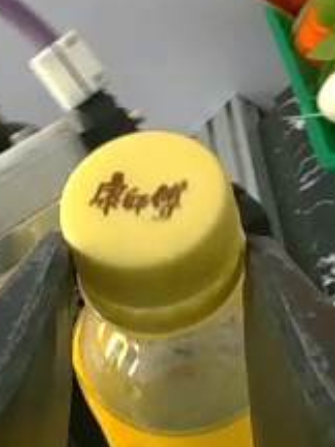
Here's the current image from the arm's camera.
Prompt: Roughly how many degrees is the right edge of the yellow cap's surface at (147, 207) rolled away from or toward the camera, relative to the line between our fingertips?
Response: Toward by 10°.

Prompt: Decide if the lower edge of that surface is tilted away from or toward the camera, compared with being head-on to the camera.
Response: Toward.

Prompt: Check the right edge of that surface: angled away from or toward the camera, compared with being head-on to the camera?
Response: Toward.

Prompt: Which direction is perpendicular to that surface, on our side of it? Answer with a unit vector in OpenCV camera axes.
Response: x=-0.19, y=-0.52, z=-0.83

